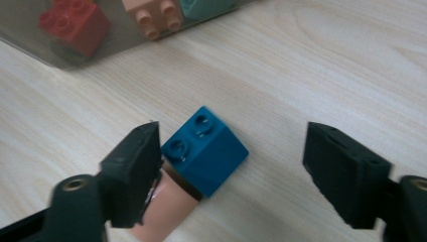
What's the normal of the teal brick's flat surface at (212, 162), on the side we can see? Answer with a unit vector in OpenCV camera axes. [0.47, 0.17, -0.87]
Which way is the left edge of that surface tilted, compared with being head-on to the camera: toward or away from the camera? Toward the camera
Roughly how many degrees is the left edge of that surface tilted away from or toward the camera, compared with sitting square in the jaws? Toward the camera by 27 degrees
